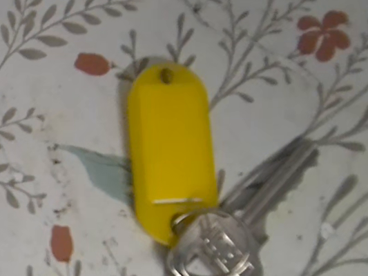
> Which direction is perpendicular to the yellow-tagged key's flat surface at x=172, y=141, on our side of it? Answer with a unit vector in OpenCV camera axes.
(0.57, -0.21, -0.80)
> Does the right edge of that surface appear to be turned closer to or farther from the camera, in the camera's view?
Farther.
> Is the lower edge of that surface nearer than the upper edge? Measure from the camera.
Yes.
